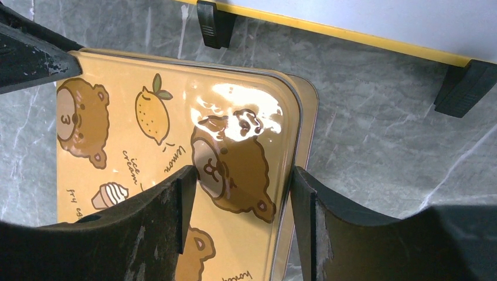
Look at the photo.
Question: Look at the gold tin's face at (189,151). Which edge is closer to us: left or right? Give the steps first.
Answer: Normal (right, down, forward): (-0.43, 0.21, -0.88)
Result: the right edge

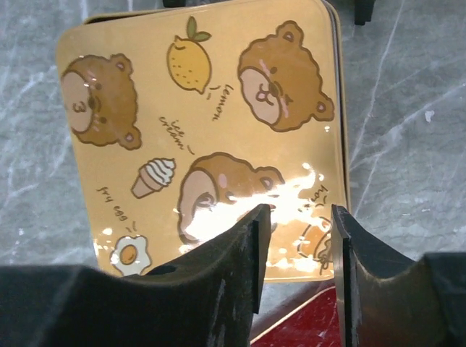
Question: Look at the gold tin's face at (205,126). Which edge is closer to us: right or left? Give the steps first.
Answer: Normal (right, down, forward): (-0.31, 0.16, -0.94)
Result: the right edge

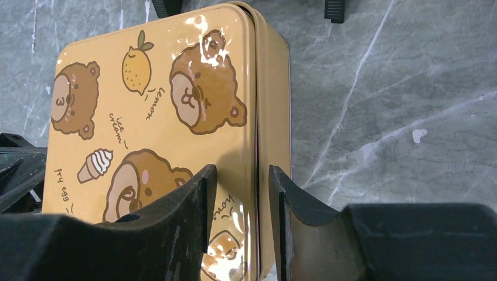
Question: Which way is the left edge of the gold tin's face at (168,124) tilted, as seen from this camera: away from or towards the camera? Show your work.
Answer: Normal (right, down, forward): (-0.42, 0.01, -0.91)
Result: away from the camera

